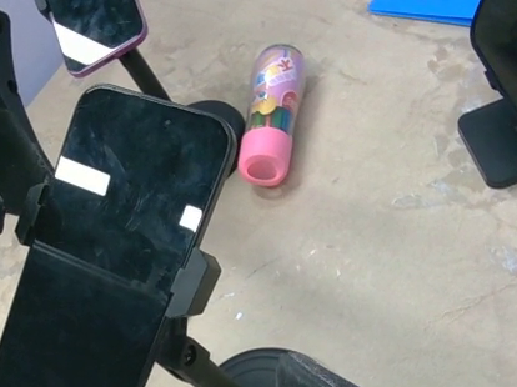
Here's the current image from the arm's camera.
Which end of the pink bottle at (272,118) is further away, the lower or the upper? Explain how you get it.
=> Ends: upper (286,45); lower (259,185)
Axis, lower to upper (right, down, forward): [0.14, -0.85, 0.51]
Result: upper
